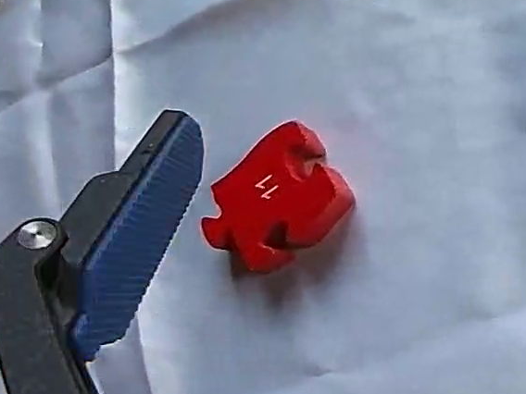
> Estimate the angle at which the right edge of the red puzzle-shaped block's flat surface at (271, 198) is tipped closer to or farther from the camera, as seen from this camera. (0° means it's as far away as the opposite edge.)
closer by 26 deg
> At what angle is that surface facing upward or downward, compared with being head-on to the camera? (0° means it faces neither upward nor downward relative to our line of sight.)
up by 10 deg
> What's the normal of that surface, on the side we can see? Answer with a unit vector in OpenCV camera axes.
(-0.45, -0.15, -0.88)
